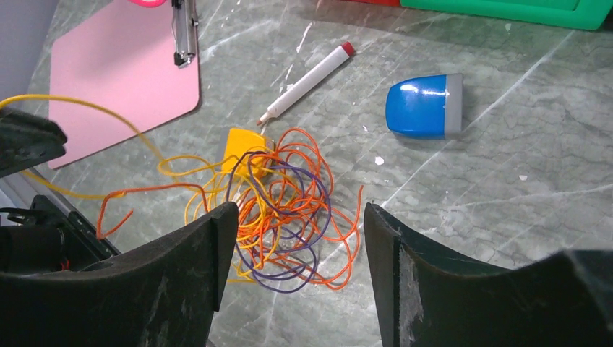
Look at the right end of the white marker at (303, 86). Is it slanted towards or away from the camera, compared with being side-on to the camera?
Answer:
Towards
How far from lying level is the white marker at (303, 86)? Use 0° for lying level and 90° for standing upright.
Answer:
0°
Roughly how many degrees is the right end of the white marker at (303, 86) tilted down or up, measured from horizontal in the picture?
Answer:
Up by 40°
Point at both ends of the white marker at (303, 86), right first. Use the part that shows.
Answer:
(352, 45) and (257, 124)
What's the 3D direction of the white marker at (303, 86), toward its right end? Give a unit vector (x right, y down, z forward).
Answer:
[0.77, -0.55, -0.32]
